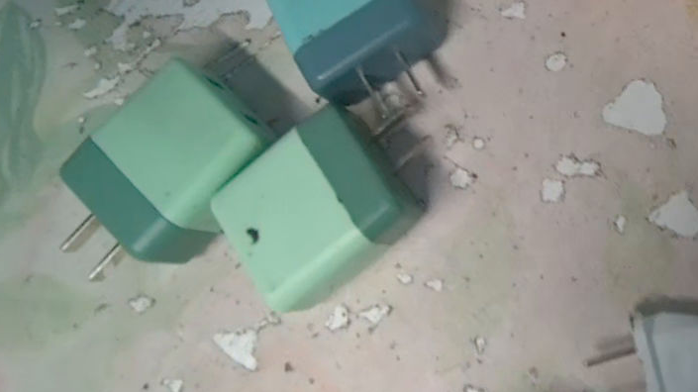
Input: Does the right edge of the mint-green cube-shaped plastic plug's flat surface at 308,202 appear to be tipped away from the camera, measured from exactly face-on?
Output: nope
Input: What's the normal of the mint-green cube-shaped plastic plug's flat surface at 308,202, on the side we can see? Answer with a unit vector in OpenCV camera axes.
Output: x=-0.38, y=-0.10, z=-0.92
